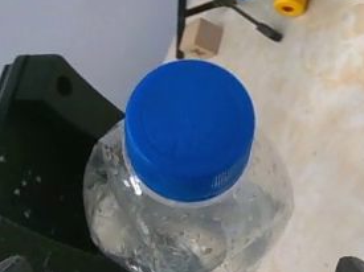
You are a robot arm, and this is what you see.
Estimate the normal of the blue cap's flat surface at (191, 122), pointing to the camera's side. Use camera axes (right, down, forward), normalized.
[-0.03, -0.33, -0.94]
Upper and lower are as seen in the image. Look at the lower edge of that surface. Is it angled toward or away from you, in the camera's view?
Toward
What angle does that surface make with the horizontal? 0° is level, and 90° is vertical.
56 degrees
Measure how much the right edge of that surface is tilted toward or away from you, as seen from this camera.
Toward by 1 degree
